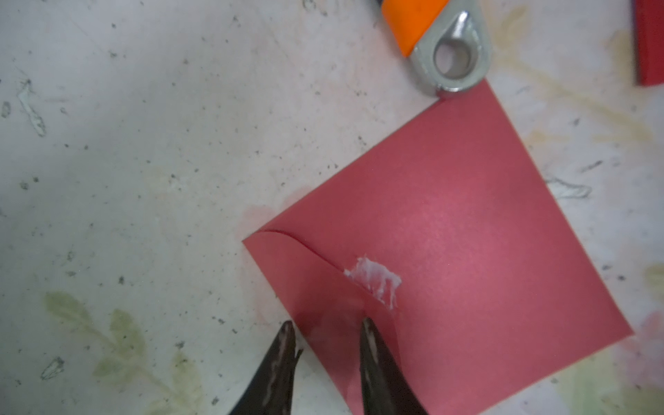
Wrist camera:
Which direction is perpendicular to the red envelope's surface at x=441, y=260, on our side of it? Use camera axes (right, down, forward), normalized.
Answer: x=-0.06, y=0.12, z=-0.99
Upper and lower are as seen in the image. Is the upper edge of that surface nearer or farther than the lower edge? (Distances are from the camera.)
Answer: Nearer
